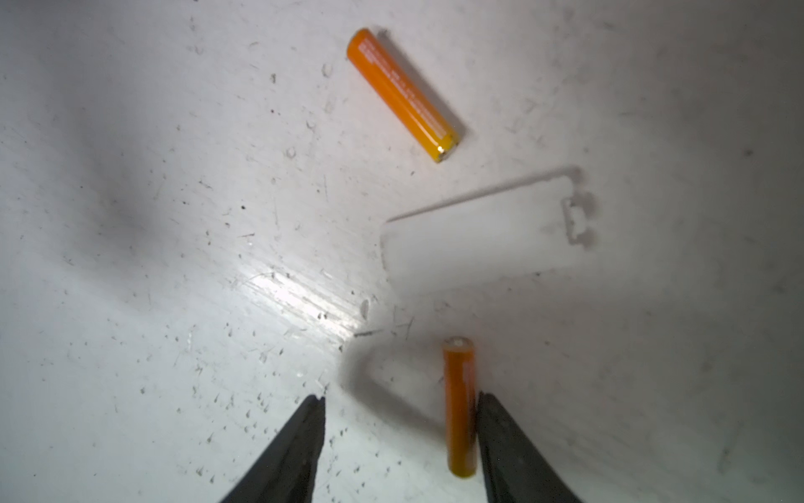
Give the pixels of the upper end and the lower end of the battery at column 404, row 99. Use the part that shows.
column 352, row 37 and column 450, row 153
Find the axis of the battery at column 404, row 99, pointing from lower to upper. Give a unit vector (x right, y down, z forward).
[-0.66, -0.75, 0.01]
